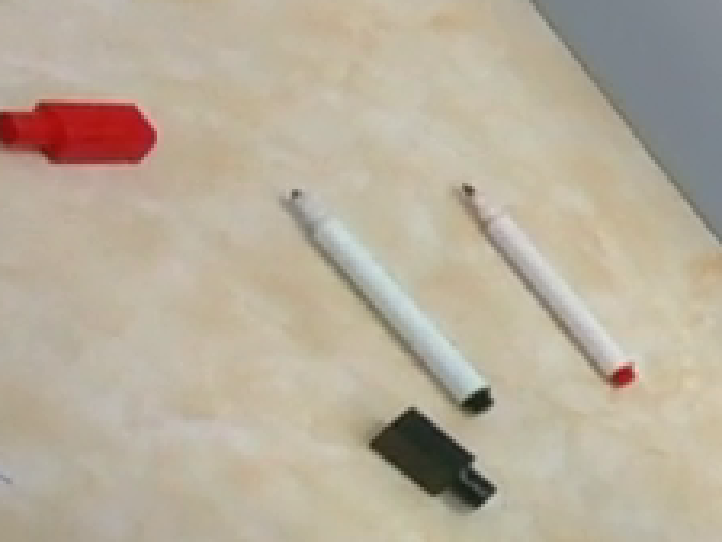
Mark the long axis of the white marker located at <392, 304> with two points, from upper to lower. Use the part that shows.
<291, 192> and <486, 408>
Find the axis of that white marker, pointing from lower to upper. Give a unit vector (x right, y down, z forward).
x=-0.57, y=-0.75, z=0.33
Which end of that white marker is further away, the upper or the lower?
upper
